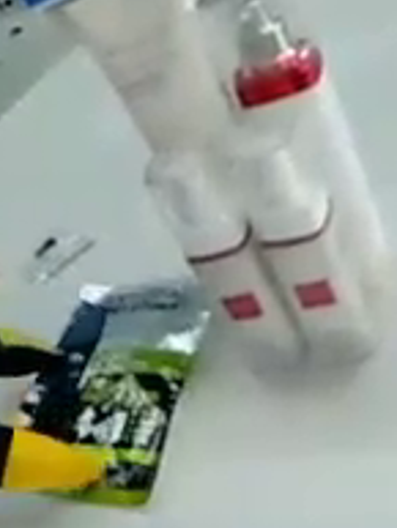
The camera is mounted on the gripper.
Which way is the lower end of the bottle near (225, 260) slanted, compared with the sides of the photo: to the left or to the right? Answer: To the right
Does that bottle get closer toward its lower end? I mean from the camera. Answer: No
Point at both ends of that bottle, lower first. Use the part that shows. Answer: (284, 368) and (167, 152)
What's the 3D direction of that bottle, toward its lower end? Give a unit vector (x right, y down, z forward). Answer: [0.43, 0.76, 0.49]
